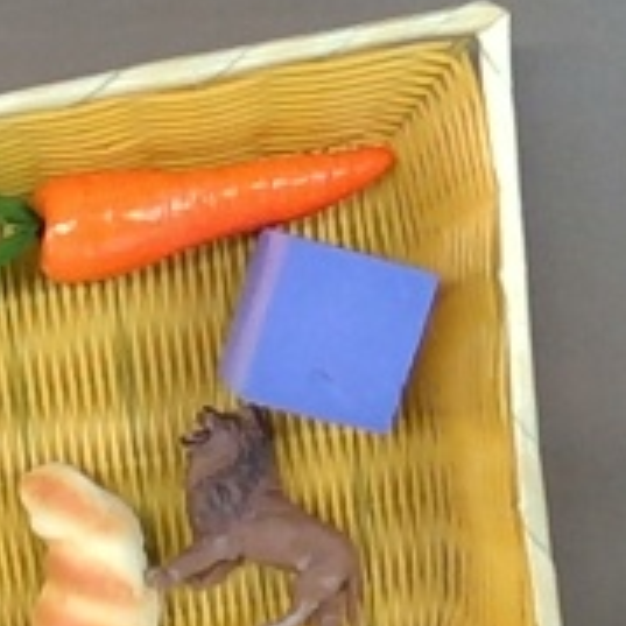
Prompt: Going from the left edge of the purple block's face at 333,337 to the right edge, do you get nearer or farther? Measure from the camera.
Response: Farther.

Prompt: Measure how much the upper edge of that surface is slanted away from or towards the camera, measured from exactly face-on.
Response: 6 degrees towards.

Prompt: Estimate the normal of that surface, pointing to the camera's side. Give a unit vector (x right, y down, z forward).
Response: x=0.15, y=0.09, z=-0.98

